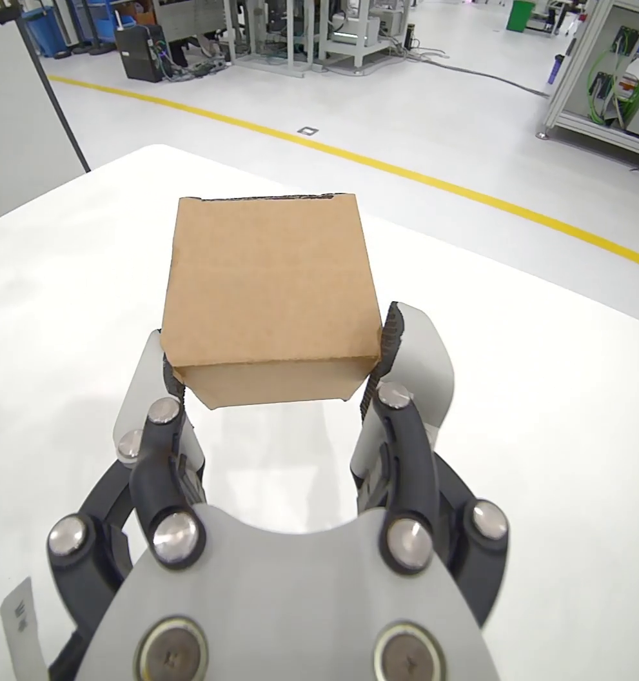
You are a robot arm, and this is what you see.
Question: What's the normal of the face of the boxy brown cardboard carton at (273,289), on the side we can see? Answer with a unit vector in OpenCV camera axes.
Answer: x=0.10, y=-0.36, z=-0.93

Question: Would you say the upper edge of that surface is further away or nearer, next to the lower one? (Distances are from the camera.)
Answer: Further away.

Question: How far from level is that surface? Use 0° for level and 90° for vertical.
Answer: 15 deg.

